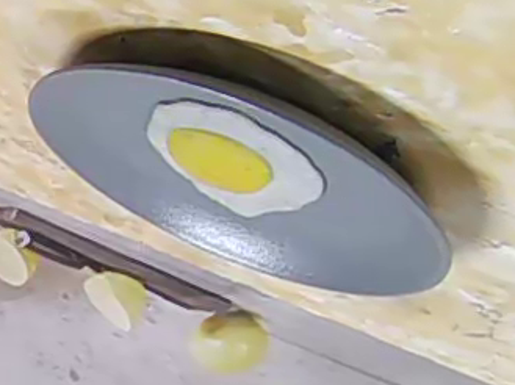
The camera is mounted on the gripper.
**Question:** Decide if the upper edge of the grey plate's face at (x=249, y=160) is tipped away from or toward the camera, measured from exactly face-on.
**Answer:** toward the camera

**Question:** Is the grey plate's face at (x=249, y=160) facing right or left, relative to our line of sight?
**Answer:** left

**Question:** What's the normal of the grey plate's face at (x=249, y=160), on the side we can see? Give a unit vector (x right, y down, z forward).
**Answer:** (-0.41, 0.82, -0.41)

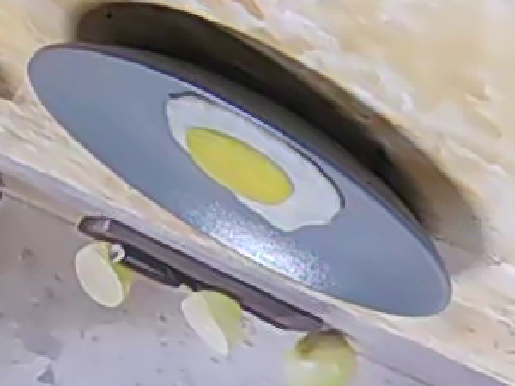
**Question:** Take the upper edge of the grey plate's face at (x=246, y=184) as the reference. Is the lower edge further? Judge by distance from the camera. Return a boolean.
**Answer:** true

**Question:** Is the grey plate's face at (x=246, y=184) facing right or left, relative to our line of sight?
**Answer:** left

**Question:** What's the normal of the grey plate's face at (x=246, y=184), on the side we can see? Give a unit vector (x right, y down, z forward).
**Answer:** (-0.44, 0.83, -0.35)

